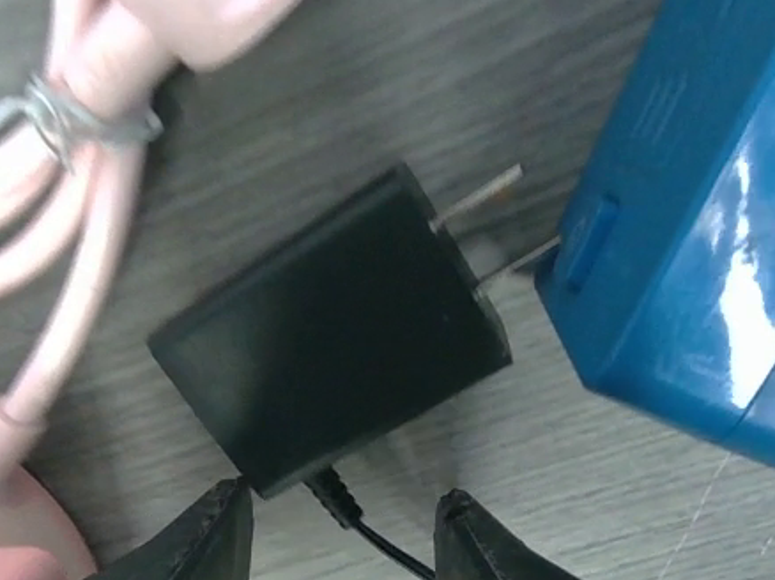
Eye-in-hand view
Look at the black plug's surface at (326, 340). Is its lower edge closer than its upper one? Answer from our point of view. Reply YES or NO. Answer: NO
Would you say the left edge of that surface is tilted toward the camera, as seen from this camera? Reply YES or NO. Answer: NO
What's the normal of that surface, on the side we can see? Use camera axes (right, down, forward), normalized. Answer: x=-0.07, y=0.20, z=-0.98
